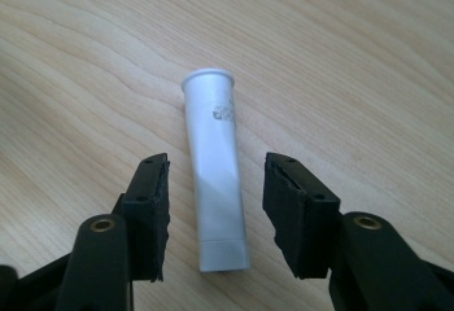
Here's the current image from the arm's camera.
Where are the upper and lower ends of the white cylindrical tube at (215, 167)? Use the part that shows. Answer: (208, 68) and (223, 270)
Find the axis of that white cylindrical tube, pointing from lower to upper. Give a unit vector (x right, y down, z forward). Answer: [-0.09, -0.96, 0.25]
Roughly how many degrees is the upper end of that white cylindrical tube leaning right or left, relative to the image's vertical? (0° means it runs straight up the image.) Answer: Left by 5°
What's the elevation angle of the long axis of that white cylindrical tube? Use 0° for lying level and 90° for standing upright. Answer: 4°
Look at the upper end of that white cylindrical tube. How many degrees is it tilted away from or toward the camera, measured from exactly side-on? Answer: Away by 14°
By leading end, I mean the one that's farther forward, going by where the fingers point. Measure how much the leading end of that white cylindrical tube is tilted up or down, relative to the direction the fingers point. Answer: Up by 57°
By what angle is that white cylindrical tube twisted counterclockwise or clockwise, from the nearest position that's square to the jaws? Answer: Counterclockwise by 4°
